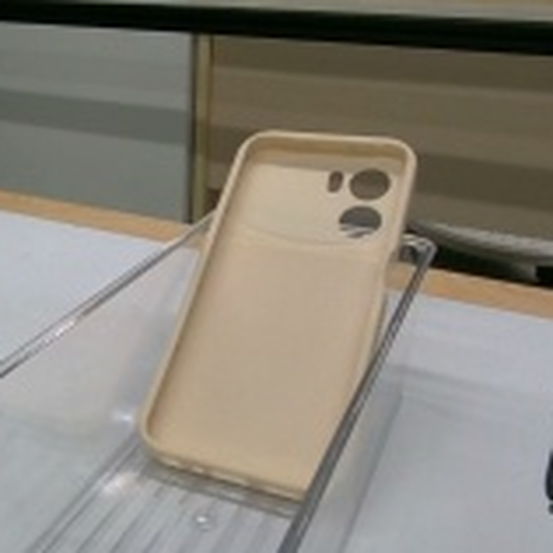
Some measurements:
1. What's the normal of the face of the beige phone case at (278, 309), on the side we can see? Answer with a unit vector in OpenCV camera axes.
(-0.07, -0.58, -0.81)
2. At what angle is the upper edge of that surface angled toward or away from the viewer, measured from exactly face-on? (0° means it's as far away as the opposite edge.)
33° away
